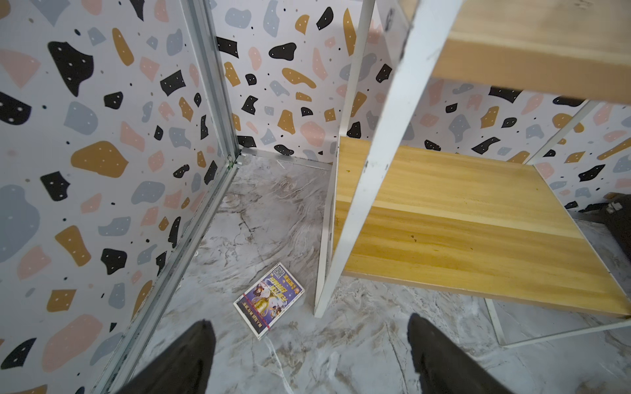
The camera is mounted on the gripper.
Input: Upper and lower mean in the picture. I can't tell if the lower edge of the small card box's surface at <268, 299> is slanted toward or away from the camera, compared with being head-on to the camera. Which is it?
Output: Toward
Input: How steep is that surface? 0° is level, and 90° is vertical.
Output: 1 degree
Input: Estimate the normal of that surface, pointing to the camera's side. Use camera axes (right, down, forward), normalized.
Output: [0.11, -0.65, -0.75]
